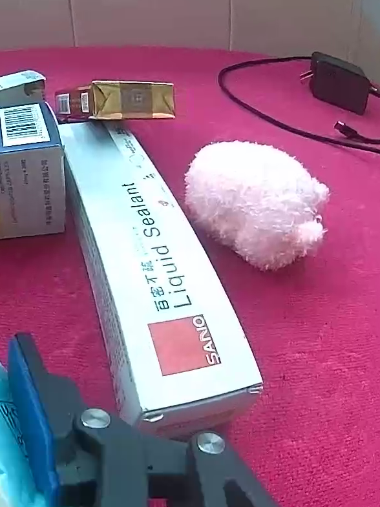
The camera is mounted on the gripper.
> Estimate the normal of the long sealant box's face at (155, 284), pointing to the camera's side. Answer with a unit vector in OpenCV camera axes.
x=0.19, y=-0.71, z=-0.67
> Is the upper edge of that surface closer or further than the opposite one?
further
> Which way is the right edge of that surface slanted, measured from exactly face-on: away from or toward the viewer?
away from the viewer
